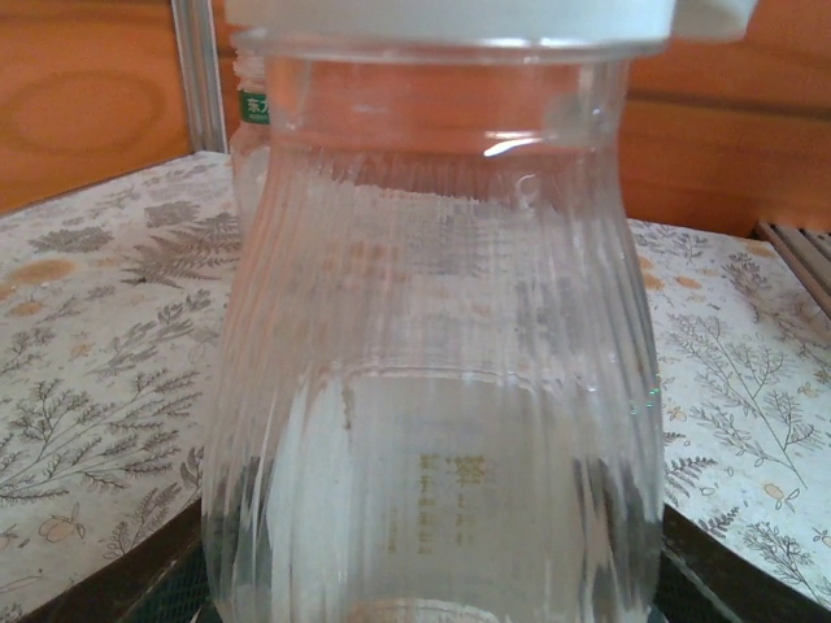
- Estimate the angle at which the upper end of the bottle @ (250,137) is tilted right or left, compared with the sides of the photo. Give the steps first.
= Ends: upper (253,27); lower (248,235)
Result: right by 1°
